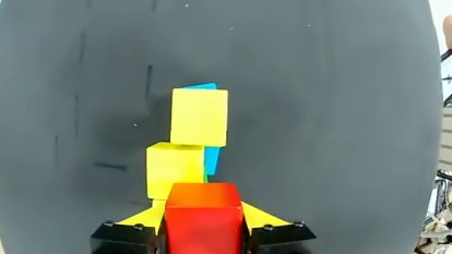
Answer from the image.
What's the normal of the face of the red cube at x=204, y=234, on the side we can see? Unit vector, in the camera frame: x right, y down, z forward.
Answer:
[0.09, 0.05, -1.00]
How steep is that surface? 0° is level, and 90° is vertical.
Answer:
4°
